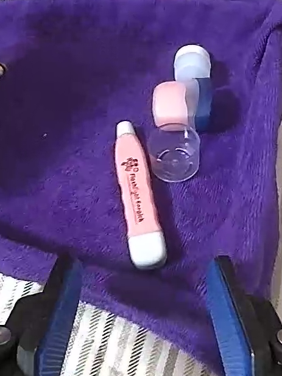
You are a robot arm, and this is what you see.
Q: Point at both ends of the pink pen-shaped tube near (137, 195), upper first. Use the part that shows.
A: (121, 121) and (153, 269)
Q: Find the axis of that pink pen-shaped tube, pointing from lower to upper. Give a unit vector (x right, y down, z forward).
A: (-0.18, -0.81, 0.55)
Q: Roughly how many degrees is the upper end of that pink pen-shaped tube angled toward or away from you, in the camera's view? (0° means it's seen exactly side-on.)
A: Away by 34°
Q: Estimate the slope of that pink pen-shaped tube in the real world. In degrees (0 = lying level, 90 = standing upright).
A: 1°
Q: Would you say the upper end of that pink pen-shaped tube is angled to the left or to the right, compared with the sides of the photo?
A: Left
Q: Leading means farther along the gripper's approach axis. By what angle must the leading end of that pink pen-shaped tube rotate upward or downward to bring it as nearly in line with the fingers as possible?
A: Turn it down by 38°
